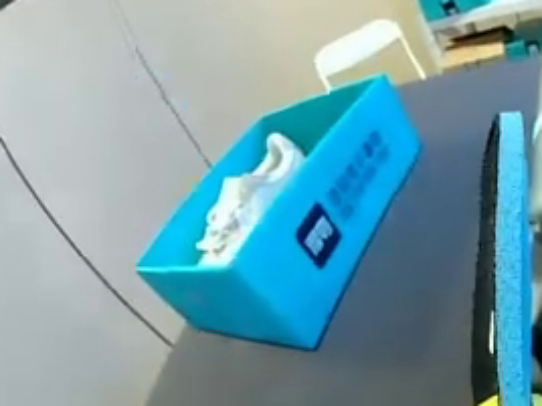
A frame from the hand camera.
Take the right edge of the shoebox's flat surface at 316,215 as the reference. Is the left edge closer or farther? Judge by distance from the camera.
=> Closer
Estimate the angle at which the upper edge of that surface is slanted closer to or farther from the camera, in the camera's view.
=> 7° farther
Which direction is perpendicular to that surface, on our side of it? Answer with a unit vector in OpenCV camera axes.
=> (0.61, -0.10, -0.79)
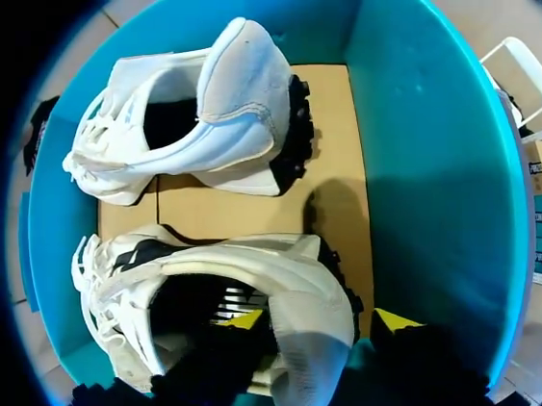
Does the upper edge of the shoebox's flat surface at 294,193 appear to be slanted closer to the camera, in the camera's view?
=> No
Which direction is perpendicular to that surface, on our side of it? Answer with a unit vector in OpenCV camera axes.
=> (-0.19, -0.11, -0.97)
